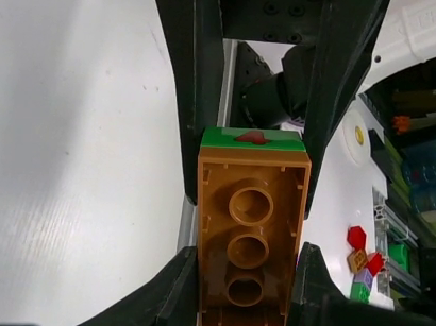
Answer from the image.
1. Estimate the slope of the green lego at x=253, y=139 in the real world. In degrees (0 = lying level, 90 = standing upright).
49°.
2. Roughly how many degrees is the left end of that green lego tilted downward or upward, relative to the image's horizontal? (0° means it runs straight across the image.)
4° up.
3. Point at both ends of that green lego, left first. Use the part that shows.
x=202, y=136 and x=305, y=142
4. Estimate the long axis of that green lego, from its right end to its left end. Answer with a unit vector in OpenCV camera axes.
x=-1.00, y=-0.06, z=0.04
